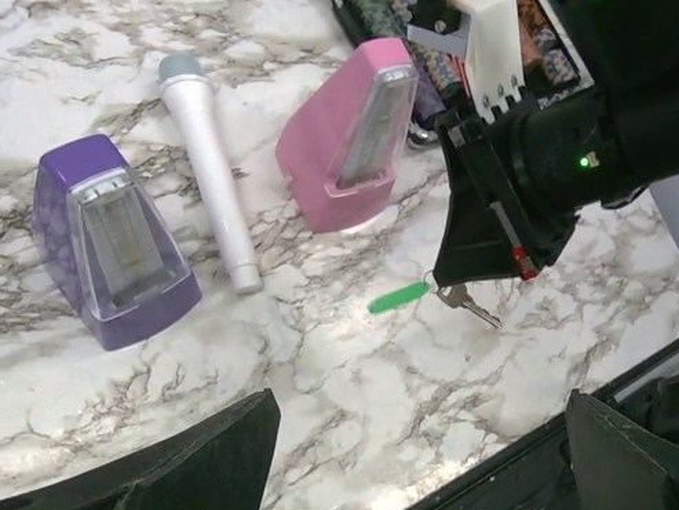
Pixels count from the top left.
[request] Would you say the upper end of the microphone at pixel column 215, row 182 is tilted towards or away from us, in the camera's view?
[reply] Away
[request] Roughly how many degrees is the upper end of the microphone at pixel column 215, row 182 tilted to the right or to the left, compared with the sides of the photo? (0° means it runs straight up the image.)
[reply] 18 degrees left
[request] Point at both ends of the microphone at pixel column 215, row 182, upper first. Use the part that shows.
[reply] column 174, row 54 and column 250, row 293
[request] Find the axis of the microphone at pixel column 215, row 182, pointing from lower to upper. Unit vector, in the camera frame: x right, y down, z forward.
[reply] [-0.29, -0.93, 0.23]
